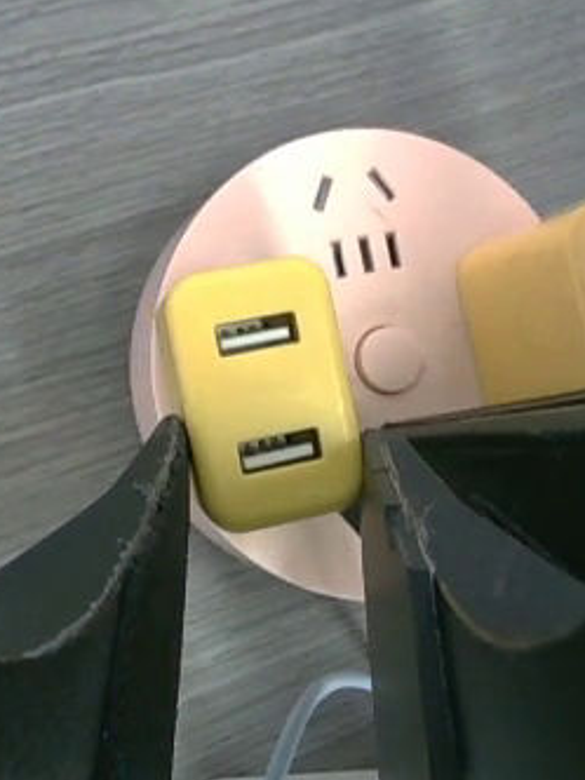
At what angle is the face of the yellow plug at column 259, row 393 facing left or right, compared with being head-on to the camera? 8° right
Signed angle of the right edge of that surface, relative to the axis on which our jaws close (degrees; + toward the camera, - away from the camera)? -10
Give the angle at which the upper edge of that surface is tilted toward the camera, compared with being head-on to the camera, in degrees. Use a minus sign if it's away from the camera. 0
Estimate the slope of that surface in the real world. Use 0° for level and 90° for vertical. 3°
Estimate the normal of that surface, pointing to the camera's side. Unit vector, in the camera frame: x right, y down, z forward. (0.17, -0.01, -0.99)
